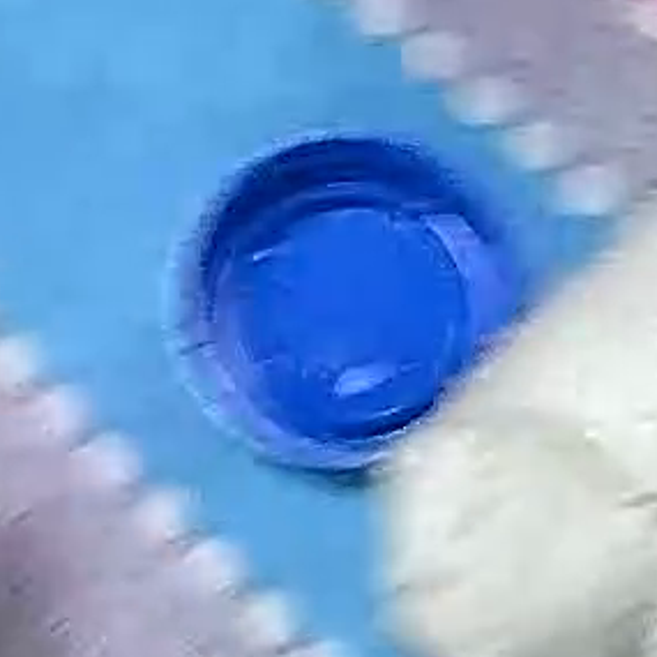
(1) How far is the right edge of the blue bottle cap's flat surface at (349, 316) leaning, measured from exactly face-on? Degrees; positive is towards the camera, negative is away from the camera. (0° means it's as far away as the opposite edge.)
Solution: -3
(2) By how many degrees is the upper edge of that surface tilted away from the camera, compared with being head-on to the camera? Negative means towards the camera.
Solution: 11
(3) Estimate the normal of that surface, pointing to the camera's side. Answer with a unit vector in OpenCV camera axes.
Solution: (0.03, -0.19, -0.98)
